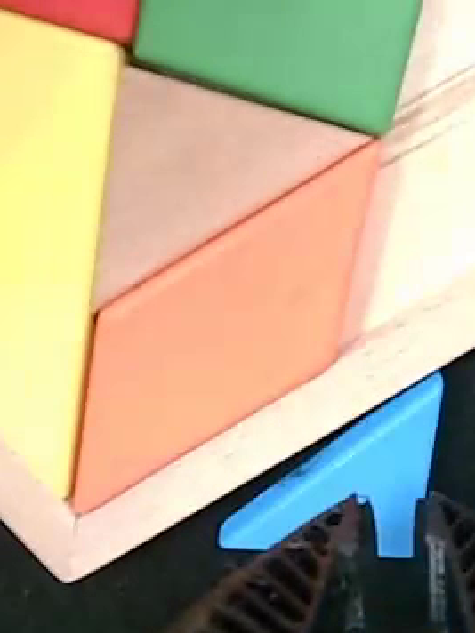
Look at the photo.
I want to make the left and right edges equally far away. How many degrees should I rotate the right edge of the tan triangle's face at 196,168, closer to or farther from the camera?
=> Turn it 8 degrees farther from the camera.
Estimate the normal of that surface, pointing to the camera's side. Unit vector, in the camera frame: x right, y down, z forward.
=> x=-0.09, y=0.27, z=-0.96
